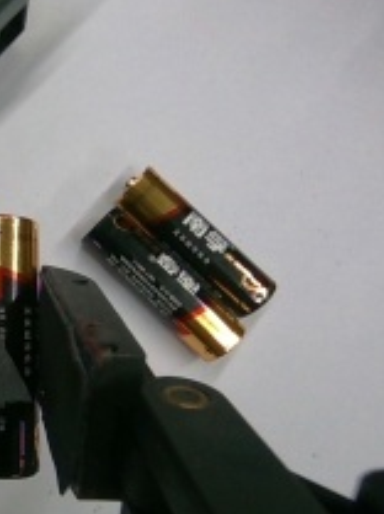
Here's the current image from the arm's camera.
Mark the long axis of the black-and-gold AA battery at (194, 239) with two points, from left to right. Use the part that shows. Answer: (128, 181) and (264, 302)
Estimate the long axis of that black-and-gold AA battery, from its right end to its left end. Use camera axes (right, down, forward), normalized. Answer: x=-0.71, y=-0.70, z=-0.12
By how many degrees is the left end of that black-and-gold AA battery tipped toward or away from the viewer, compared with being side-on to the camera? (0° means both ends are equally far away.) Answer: Toward by 6°.
